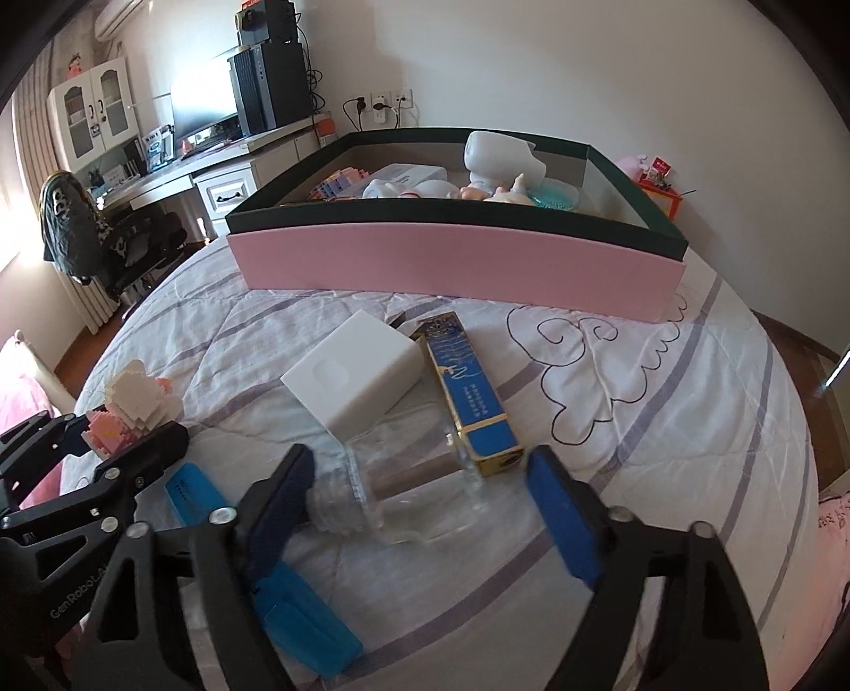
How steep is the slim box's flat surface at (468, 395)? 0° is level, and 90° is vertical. 2 degrees.
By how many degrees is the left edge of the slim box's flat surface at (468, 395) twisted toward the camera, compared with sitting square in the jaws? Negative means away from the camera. -3
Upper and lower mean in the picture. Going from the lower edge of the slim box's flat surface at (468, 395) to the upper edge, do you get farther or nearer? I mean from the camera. Farther.
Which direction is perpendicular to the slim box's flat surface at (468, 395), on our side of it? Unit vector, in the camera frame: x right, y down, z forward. x=-0.04, y=-0.71, z=-0.70
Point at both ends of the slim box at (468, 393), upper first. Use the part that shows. (435, 315) and (500, 472)
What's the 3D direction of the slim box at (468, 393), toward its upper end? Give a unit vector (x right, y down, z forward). x=-0.24, y=-0.67, z=0.70
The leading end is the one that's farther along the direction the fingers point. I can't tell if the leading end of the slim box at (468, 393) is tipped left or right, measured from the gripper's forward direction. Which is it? Left.
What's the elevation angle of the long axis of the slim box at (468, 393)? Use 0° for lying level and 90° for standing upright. 2 degrees.
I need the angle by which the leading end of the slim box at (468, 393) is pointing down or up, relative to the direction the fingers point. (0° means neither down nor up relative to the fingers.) Up by 32 degrees.
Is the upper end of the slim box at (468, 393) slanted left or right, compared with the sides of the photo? Left.
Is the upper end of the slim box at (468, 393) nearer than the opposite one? No.
